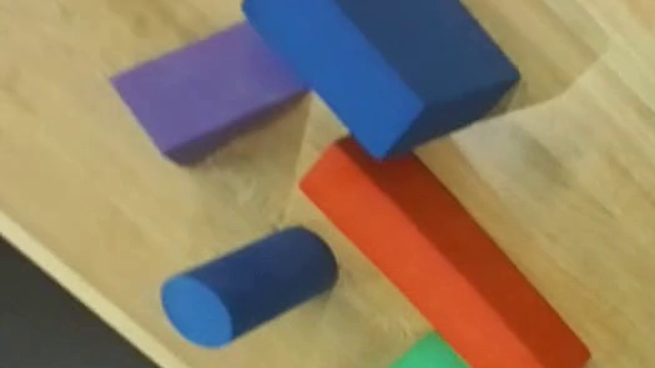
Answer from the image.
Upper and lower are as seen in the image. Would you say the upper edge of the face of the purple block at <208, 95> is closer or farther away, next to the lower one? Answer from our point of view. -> Farther away
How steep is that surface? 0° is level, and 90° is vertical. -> 46°
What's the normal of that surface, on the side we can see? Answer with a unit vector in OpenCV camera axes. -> [-0.04, -0.17, -0.99]
